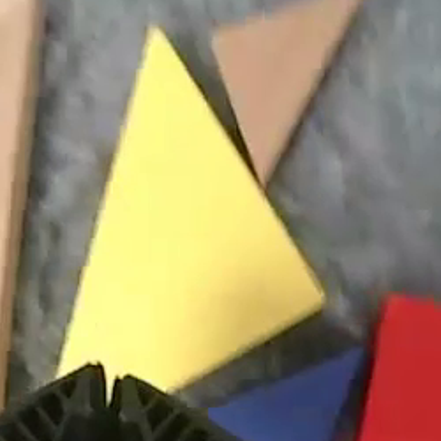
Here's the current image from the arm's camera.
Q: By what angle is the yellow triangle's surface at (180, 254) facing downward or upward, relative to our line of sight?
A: up by 7 deg
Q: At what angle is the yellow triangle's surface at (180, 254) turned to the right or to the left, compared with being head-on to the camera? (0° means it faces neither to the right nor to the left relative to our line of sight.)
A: left by 8 deg
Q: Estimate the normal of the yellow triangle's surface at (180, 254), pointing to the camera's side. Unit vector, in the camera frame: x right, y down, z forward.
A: (-0.08, -0.16, -0.98)
